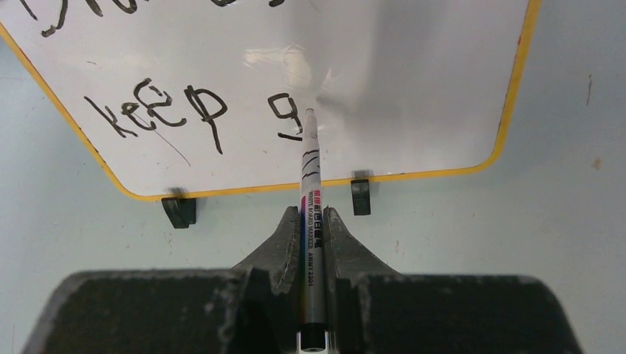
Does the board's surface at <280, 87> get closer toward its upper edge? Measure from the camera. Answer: yes
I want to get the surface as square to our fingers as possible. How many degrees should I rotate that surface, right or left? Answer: turn it right by 3 degrees
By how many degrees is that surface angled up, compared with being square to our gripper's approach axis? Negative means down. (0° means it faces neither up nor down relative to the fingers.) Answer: 9
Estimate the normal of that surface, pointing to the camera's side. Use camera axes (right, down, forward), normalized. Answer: [-0.06, 0.66, -0.75]
